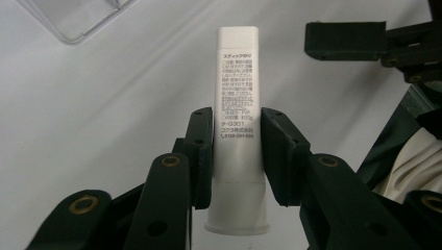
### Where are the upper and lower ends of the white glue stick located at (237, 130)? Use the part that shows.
(237, 27) and (237, 235)

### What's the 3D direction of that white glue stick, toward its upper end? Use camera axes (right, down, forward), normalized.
[0.01, -0.97, 0.23]

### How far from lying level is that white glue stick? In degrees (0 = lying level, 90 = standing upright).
5 degrees.

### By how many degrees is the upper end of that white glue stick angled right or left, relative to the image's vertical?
0 degrees.

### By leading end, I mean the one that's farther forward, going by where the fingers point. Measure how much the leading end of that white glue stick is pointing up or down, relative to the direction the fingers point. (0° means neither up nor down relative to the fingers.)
Up by 59 degrees.

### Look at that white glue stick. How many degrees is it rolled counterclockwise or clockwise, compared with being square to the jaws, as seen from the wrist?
Clockwise by 1 degree.

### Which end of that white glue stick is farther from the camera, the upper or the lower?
Upper.

